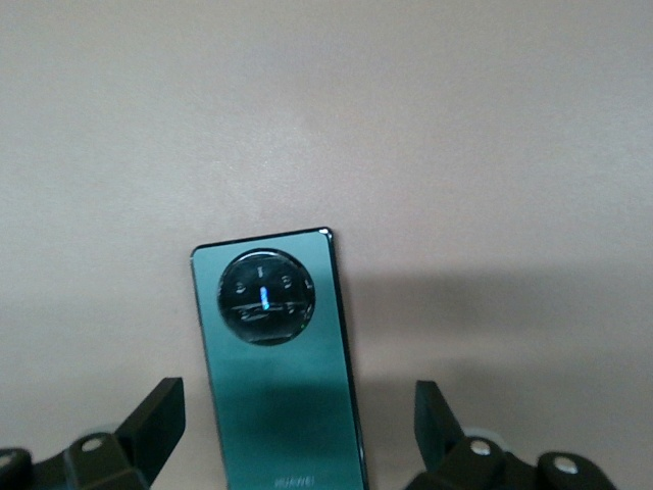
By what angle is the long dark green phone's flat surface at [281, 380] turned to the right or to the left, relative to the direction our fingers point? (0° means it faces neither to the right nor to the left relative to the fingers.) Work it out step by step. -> Normal (right, down, forward): (-0.07, 0.05, -1.00)
Fingers: (0.00, -0.11, 0.99)
Result: 4° to the left
